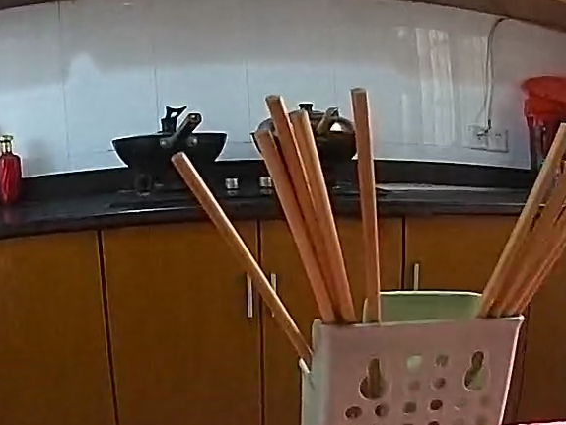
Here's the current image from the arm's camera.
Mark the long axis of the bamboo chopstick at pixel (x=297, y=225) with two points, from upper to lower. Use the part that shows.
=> (x=261, y=128) and (x=331, y=323)
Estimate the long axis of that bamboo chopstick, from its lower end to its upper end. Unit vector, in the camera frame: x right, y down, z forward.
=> [-0.30, -0.82, -0.49]
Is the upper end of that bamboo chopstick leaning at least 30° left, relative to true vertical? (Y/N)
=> N
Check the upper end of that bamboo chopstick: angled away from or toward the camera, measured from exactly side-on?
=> toward the camera
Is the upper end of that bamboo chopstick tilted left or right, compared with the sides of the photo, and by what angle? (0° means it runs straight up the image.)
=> left by 20°
